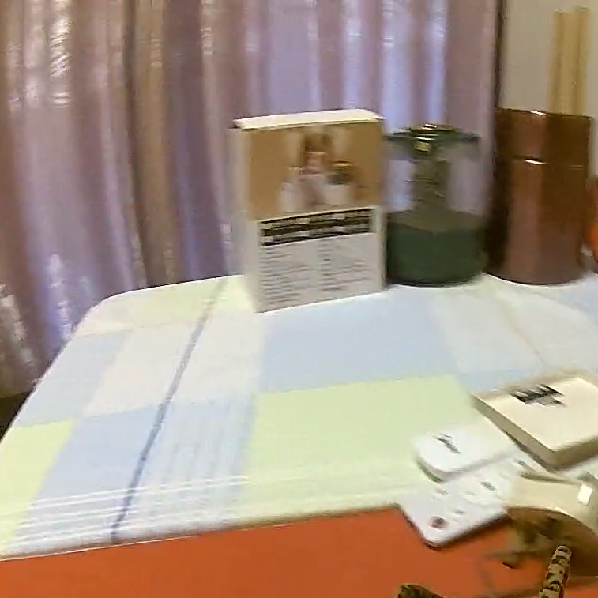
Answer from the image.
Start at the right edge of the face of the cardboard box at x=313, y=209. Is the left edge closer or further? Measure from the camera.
closer
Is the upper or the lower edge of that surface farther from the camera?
the lower edge
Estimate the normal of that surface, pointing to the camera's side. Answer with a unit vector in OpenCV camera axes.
[0.19, 0.30, -0.94]
